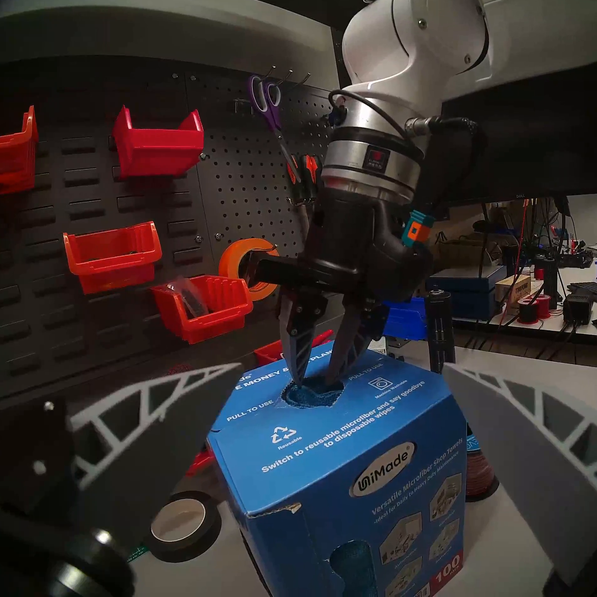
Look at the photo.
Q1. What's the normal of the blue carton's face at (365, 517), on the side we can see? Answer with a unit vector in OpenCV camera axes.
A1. (0.45, 0.09, -0.89)

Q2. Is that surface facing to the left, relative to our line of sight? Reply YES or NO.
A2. NO

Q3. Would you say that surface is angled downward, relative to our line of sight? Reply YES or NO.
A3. YES

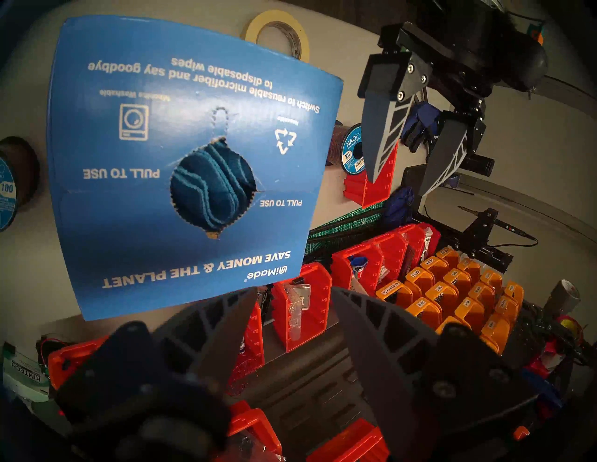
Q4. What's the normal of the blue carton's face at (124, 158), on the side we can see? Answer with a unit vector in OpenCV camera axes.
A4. (0.57, 0.42, -0.71)

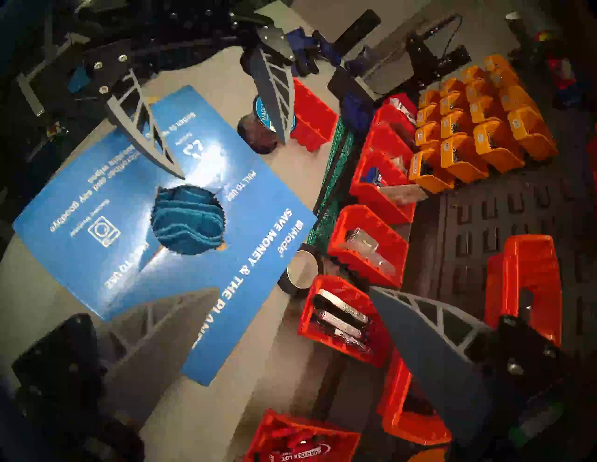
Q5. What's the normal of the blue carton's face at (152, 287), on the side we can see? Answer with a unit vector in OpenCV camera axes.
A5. (0.56, -0.18, -0.81)

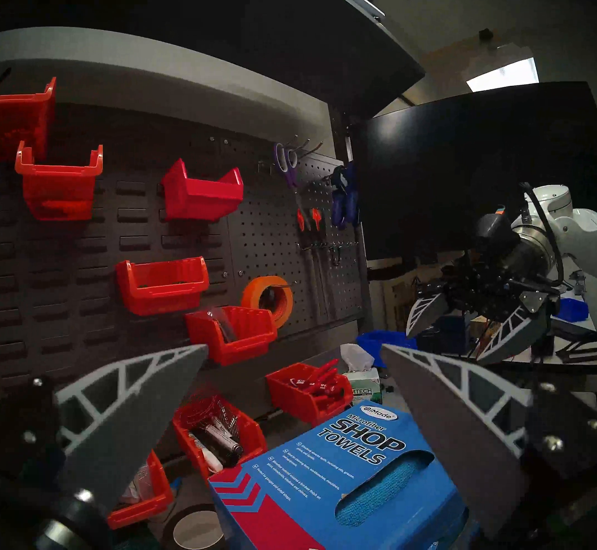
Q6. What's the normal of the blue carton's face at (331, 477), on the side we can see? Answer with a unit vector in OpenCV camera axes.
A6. (-0.13, -0.99, 0.01)

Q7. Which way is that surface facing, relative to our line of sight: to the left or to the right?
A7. left

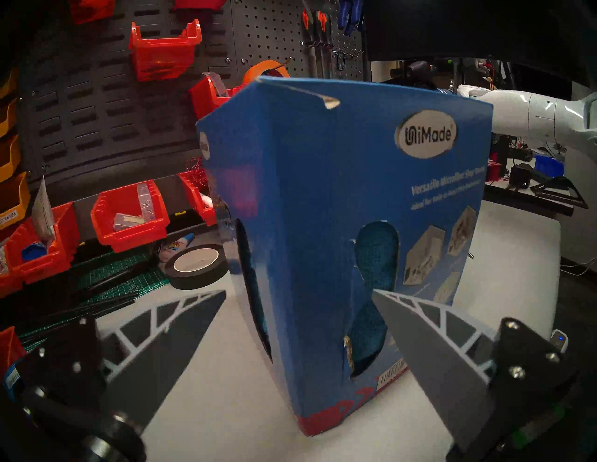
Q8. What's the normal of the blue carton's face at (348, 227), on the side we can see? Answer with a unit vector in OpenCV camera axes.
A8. (0.48, 0.31, -0.82)

